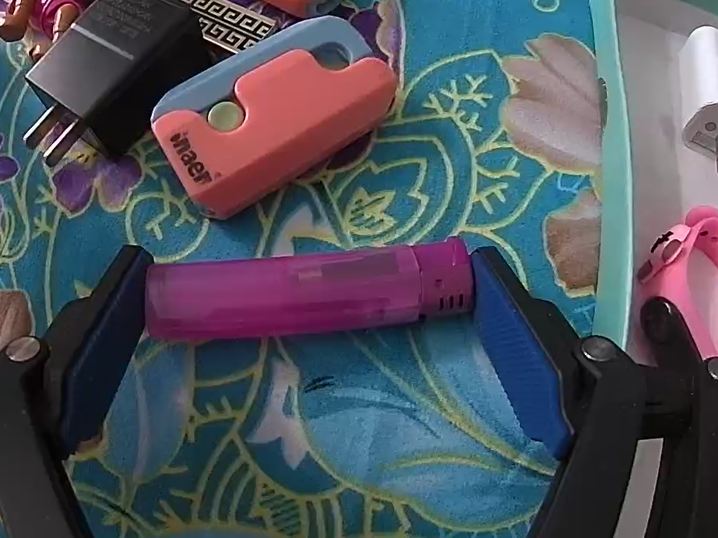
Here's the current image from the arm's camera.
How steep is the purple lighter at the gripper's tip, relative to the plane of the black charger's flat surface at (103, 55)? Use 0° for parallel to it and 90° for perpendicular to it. 2 degrees
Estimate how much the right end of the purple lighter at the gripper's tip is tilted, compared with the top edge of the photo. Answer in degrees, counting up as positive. 6
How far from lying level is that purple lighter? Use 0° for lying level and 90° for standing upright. 2 degrees
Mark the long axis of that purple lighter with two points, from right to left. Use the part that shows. (471, 270) and (144, 306)
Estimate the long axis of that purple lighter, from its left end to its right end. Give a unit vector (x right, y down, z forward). x=0.99, y=-0.13, z=0.11
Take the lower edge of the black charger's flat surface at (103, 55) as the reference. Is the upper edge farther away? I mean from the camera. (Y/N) Y
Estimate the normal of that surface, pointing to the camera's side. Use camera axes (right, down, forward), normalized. x=0.05, y=-0.22, z=-0.98
